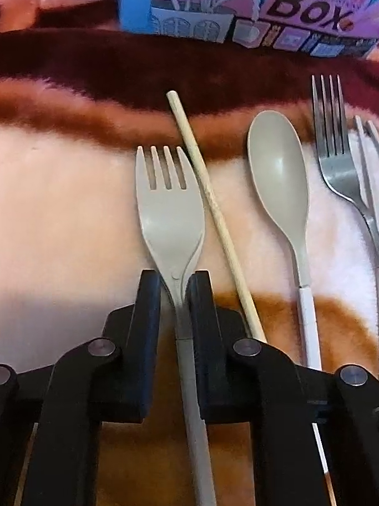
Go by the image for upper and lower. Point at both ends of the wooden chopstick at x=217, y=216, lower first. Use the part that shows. x=260, y=343 and x=171, y=90
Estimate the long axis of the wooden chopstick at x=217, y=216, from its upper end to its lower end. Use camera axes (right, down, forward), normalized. (0.31, 0.94, -0.11)
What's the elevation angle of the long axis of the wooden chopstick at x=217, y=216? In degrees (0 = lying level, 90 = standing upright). 1 degree
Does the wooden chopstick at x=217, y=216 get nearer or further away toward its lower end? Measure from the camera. nearer
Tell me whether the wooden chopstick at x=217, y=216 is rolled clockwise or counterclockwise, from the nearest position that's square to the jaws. CCW
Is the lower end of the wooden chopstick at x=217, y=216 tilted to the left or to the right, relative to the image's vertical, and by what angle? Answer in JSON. {"direction": "right", "degrees": 19}
